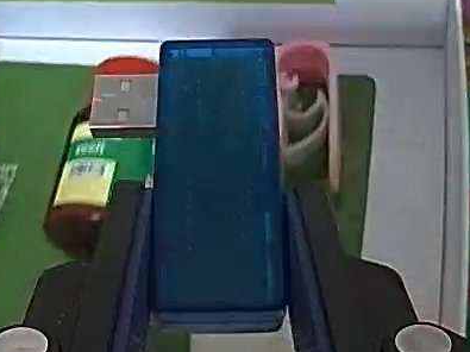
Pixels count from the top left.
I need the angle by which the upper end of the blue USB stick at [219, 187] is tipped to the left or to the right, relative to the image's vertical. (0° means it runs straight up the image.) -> To the right by 1 degree.
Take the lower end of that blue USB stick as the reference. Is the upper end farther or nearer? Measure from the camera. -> Farther.
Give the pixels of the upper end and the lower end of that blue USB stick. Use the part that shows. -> [221, 41] and [217, 332]
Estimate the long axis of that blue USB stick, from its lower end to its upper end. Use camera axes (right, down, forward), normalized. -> (0.00, -0.94, 0.33)
